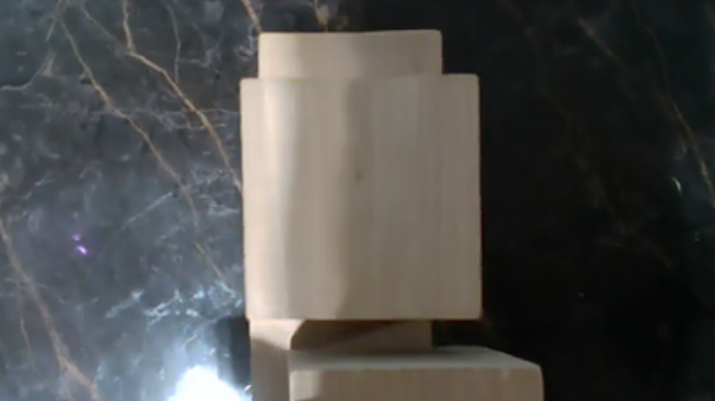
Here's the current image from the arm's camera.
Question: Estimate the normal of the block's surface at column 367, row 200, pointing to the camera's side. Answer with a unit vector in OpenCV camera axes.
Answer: (0.09, -0.09, -0.99)

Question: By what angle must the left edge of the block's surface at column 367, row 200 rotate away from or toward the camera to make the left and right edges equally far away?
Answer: Turn it 6° away from the camera.

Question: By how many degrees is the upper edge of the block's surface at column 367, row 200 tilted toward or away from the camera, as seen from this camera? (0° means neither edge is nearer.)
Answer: 5° away.

